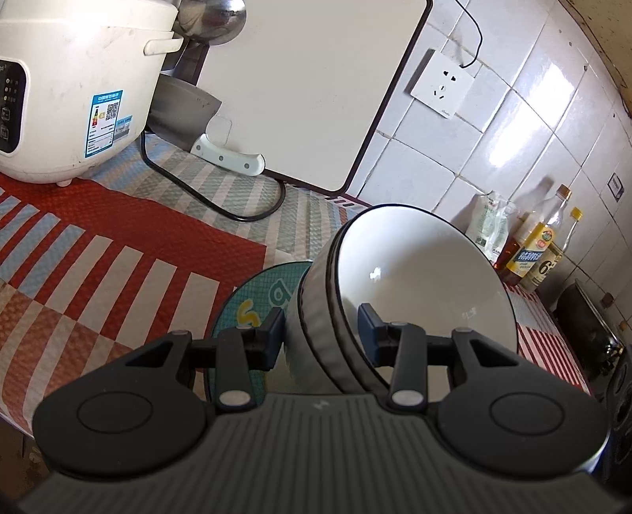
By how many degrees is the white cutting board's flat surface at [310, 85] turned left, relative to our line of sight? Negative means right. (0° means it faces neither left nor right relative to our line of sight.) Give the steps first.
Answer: Normal (right, down, forward): x=0.06, y=0.55, z=-0.83
Result: -2
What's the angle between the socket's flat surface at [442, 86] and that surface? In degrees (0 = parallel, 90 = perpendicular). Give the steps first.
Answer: Normal (right, down, forward): x=0.05, y=0.64, z=-0.76
Other normal: x=0.06, y=0.55, z=-0.83
Result: 7°
